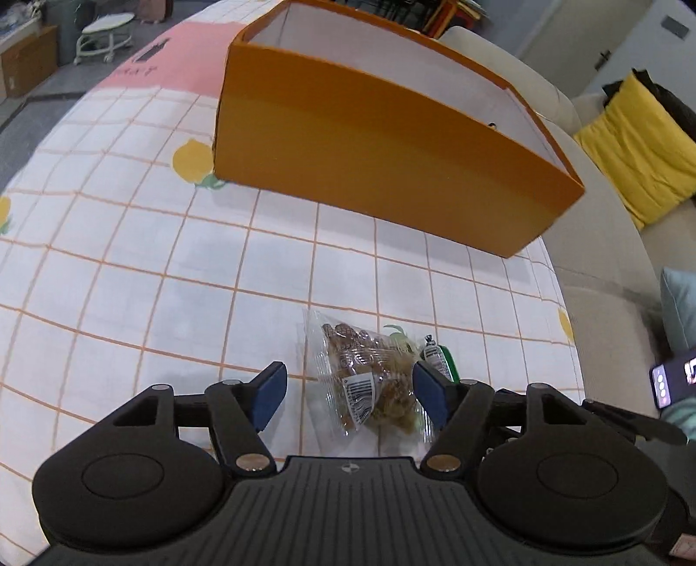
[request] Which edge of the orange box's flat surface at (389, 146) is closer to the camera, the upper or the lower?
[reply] The upper edge
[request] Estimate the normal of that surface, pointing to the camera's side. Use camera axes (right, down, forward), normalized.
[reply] [-0.03, 0.85, -0.52]
